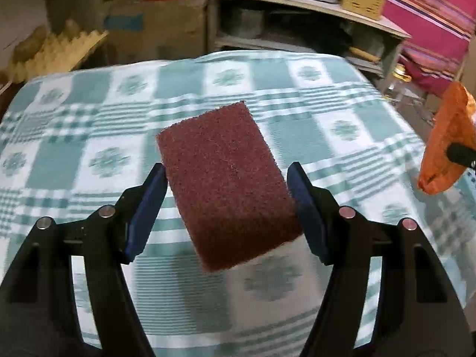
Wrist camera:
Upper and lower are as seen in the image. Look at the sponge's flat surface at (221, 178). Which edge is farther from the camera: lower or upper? the upper edge
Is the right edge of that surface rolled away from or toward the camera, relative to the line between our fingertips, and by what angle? toward the camera by 1°
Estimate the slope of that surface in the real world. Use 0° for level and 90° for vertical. 8°
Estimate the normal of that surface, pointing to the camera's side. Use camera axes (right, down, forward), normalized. x=0.04, y=-0.43, z=-0.90
